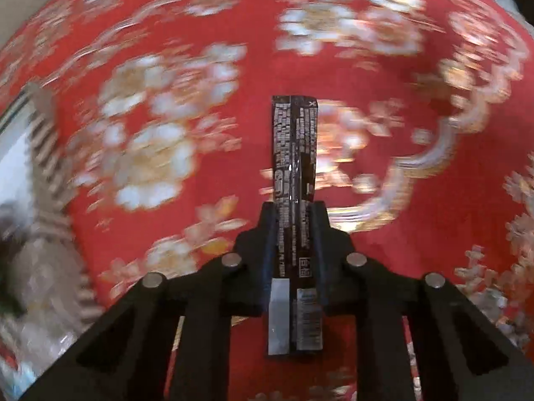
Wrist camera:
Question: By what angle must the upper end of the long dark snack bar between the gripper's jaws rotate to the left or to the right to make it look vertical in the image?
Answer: turn it 1 deg to the right

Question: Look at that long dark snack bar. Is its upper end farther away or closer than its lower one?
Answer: farther away

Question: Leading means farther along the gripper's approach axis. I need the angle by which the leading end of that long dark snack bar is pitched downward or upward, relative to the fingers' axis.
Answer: 49 deg upward

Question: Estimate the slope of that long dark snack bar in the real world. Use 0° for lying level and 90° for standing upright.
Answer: 1 deg

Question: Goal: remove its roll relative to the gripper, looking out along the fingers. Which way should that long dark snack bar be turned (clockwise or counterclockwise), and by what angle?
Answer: turn it 1 deg clockwise

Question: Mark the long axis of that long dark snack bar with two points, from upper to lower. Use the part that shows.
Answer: 291,96 and 295,355

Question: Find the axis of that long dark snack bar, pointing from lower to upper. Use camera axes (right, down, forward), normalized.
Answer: [0.02, -0.98, 0.22]

